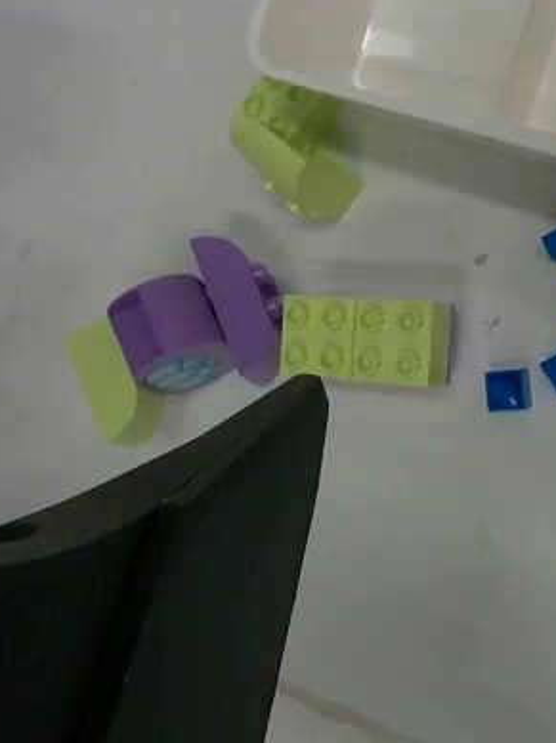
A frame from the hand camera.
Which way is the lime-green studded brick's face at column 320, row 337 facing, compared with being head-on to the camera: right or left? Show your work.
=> Normal (right, down, forward): [-0.55, 0.03, -0.83]
Result: Left.
